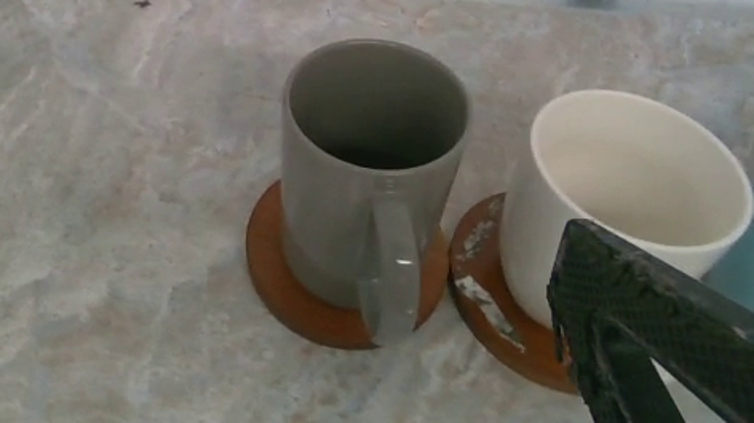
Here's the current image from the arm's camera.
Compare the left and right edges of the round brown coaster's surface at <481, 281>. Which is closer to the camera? Left.
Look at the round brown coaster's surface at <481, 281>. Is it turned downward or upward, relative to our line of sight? Up.
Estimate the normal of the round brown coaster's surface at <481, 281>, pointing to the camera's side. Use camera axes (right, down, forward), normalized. [0.11, -0.57, -0.81]
